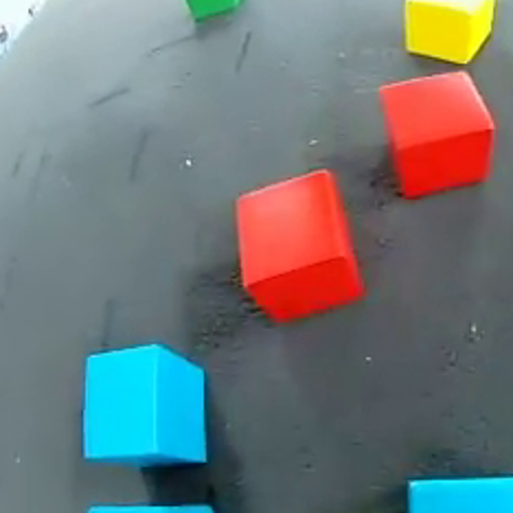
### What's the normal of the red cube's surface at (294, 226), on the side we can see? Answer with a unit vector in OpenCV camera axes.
x=-0.38, y=-0.44, z=-0.81

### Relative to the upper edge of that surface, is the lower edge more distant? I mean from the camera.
no

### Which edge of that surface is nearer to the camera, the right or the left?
right

